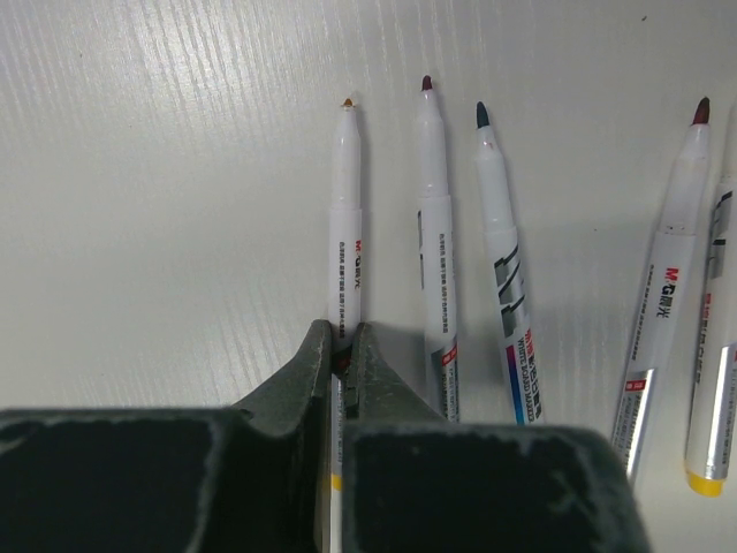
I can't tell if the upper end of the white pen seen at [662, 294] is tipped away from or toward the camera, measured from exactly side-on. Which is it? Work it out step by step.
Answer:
Ends: upper [708, 98]; lower [619, 477]
Axis, lower to upper (right, down, forward): x=0.06, y=-0.97, z=-0.24
Result: toward
